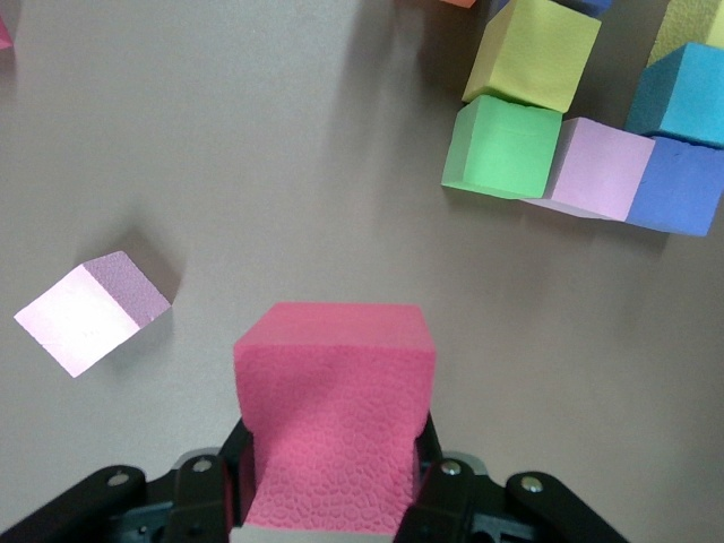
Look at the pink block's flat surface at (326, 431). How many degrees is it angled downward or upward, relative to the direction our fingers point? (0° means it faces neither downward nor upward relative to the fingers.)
downward by 5 deg
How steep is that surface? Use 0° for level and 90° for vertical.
6 deg
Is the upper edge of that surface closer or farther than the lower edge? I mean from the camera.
closer
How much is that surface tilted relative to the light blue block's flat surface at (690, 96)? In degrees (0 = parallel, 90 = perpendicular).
3 deg
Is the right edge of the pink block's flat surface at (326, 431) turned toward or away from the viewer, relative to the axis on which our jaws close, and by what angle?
toward the viewer by 2 deg
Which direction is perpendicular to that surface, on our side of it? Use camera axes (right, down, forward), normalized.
(-0.05, 0.17, -0.98)
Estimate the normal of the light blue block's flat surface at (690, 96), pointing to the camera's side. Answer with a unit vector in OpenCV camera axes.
(-0.08, 0.12, -0.99)
